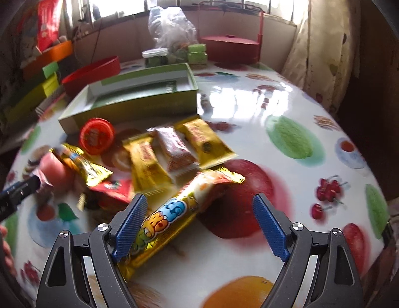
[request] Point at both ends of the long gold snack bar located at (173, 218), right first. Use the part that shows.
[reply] (227, 161) and (116, 271)
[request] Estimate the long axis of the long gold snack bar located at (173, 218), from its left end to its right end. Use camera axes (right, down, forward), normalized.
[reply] (0.65, -0.61, 0.45)
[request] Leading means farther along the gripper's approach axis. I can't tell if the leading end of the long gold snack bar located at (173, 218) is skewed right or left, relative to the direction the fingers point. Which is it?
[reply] Right
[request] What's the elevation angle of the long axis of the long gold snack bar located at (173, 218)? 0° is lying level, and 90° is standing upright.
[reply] 3 degrees
